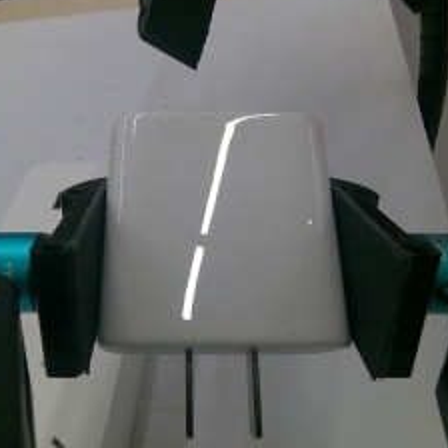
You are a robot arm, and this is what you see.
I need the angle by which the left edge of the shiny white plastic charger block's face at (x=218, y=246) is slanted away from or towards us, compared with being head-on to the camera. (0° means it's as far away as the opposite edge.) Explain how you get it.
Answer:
Normal (right, down, forward): [0.07, -0.31, -0.95]
Result: towards by 3°
